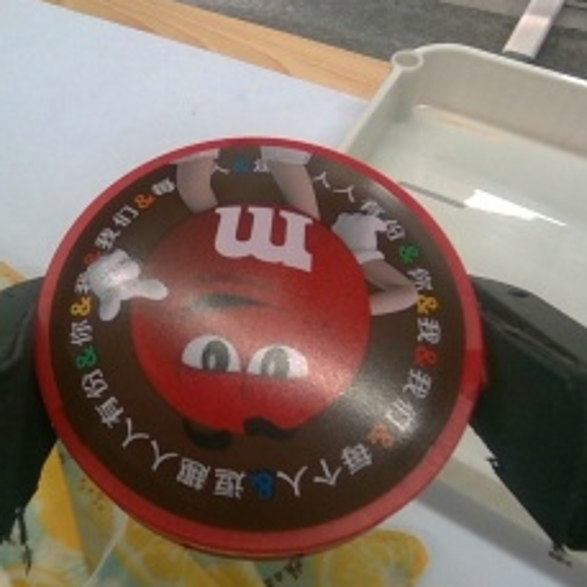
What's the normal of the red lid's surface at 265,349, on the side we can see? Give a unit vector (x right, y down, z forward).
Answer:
x=0.11, y=-0.41, z=-0.91
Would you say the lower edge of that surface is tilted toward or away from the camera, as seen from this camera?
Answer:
toward
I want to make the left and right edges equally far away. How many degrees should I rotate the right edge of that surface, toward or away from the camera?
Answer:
turn it toward the camera by 4 degrees
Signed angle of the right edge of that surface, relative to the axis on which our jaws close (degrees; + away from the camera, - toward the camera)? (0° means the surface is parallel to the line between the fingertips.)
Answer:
-2
